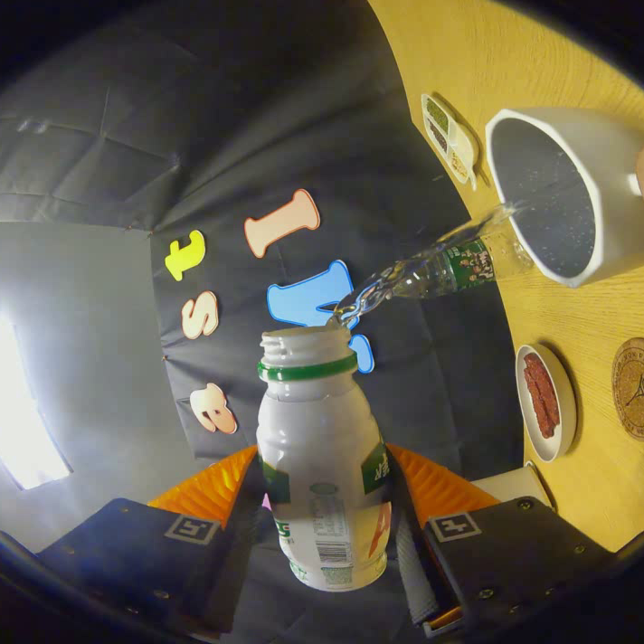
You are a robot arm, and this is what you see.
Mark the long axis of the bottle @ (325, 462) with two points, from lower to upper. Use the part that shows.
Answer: (352, 590) and (302, 327)
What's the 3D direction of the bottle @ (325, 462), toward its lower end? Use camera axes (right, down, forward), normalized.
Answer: [0.14, 0.99, -0.10]
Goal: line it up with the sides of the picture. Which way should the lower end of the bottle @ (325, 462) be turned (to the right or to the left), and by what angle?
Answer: Turn it 11 deg left
